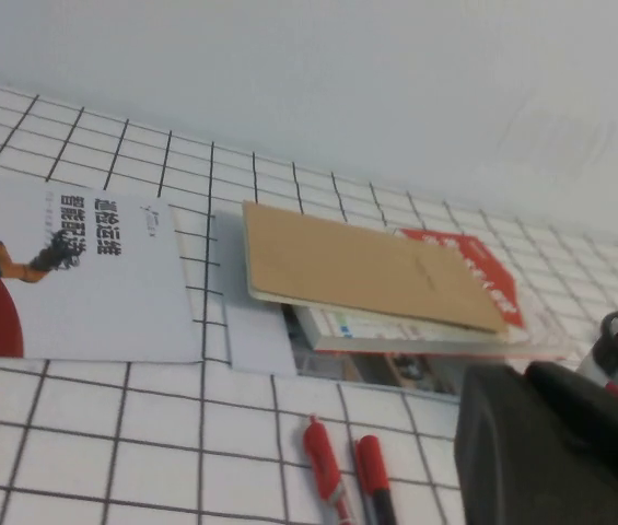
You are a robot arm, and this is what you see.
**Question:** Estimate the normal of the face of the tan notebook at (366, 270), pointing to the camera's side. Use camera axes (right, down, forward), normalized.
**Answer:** x=0.31, y=-0.81, z=-0.50

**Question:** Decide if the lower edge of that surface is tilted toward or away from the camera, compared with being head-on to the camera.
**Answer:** toward the camera

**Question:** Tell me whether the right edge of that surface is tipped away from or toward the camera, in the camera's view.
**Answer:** away from the camera

